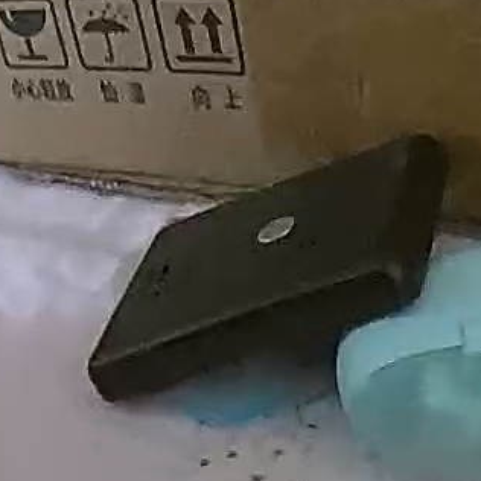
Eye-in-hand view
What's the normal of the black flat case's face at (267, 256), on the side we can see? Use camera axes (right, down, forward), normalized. [-0.49, -0.77, -0.42]
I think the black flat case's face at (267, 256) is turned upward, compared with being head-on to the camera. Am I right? Yes
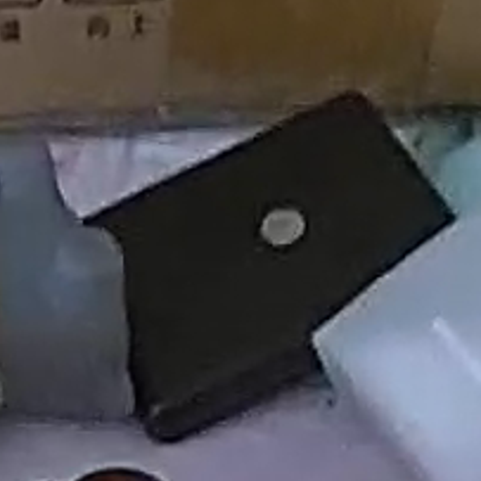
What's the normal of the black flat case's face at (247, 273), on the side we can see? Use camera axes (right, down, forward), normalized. [-0.18, -0.61, -0.77]
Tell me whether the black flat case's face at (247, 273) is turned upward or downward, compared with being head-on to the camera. Upward
